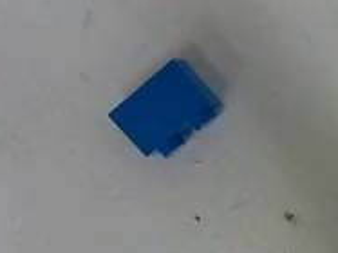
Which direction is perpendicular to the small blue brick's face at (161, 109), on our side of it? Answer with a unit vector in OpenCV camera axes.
[-0.23, 0.09, -0.97]

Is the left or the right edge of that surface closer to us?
Right.

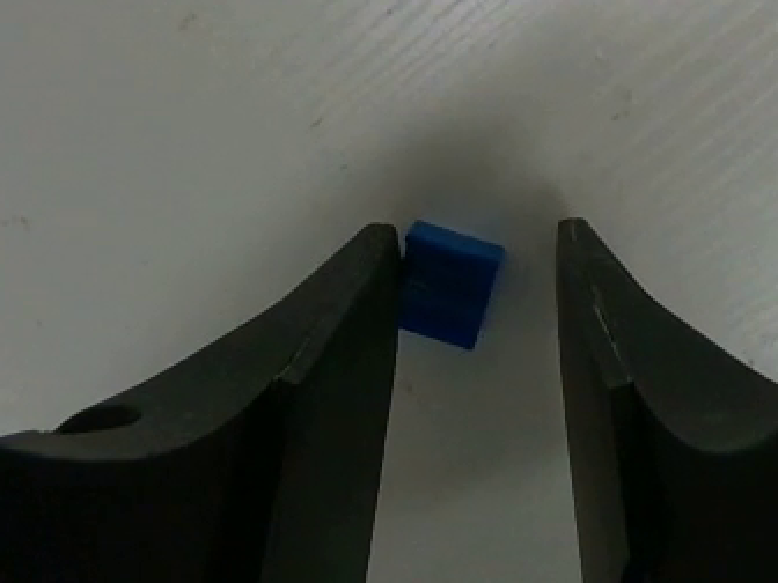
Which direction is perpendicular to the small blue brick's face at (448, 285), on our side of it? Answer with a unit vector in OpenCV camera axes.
[-0.17, 0.31, -0.94]

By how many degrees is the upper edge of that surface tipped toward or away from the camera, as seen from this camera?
18 deg toward.

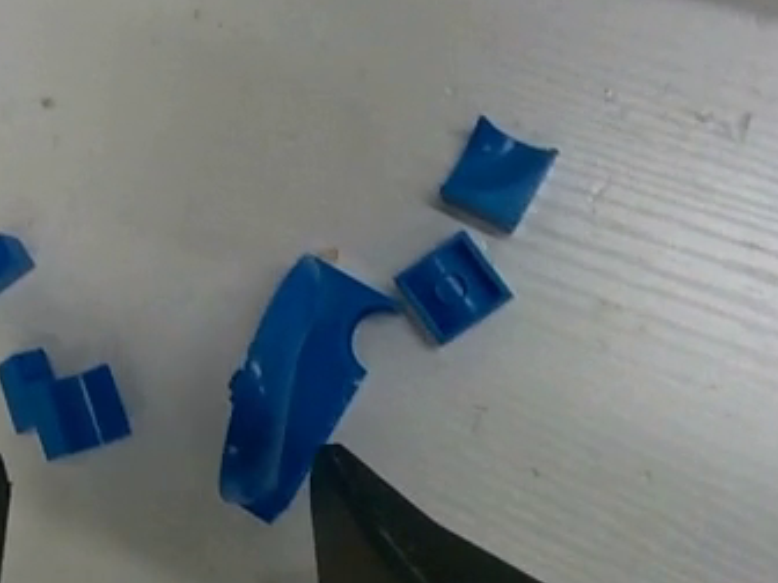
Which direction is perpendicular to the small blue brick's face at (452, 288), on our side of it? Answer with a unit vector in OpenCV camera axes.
[-0.01, -0.09, -1.00]

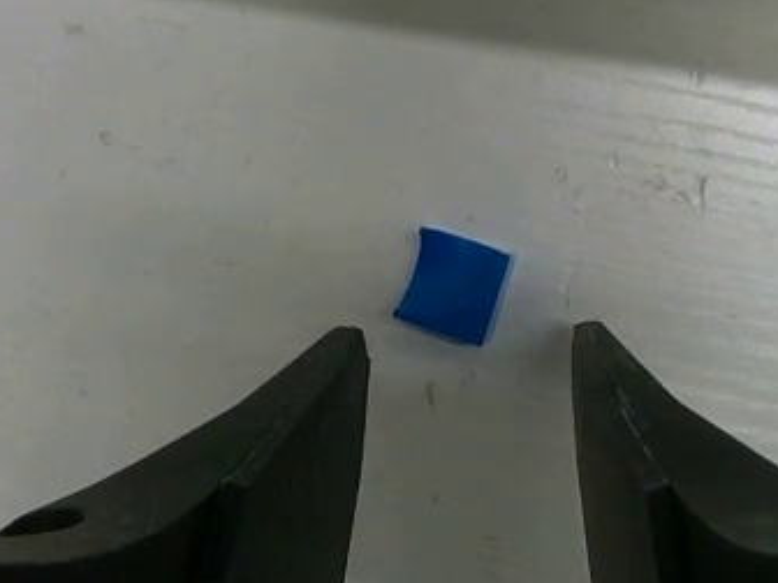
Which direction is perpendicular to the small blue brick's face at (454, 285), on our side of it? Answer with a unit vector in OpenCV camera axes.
[-0.50, -0.17, -0.85]

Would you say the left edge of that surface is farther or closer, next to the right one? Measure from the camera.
Farther.

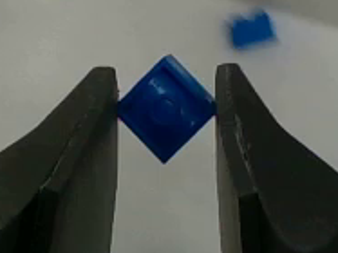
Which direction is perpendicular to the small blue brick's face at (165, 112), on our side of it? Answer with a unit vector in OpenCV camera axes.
[0.03, 0.29, -0.96]

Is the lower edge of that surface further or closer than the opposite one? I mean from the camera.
Further.

